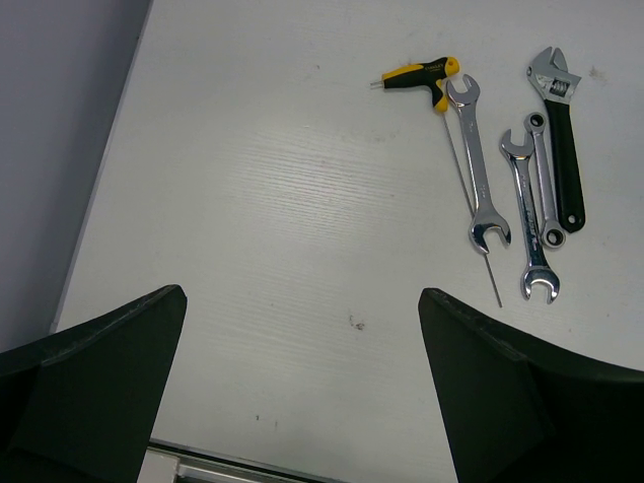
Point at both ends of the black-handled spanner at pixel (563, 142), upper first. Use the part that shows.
(551, 47) and (574, 232)
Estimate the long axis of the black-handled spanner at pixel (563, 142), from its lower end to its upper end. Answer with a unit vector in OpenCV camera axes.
x=-0.03, y=-0.99, z=0.16
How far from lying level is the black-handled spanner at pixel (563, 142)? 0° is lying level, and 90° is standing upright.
1°
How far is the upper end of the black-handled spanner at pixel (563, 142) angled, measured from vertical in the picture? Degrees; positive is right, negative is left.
-7
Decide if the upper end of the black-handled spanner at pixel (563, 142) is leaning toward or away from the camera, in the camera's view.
away
